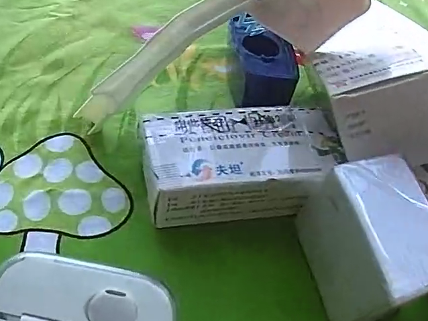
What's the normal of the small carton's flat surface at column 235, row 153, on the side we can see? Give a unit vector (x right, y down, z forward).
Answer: (0.16, -0.59, -0.79)
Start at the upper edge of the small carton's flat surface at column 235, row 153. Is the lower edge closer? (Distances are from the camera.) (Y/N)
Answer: Y
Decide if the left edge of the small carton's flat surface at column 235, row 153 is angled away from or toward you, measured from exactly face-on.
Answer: Toward.
